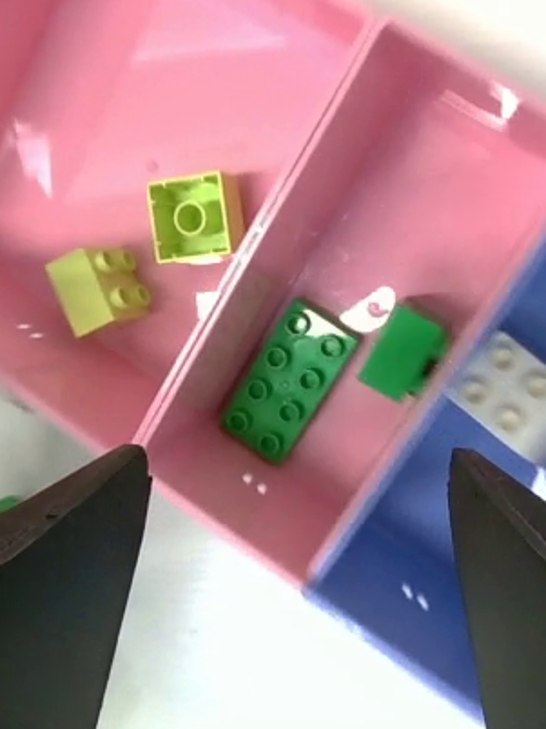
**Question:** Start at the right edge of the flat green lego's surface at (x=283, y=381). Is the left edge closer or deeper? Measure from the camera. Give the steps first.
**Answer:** Normal (right, down, forward): (-0.29, 0.13, -0.95)
Result: Deeper.

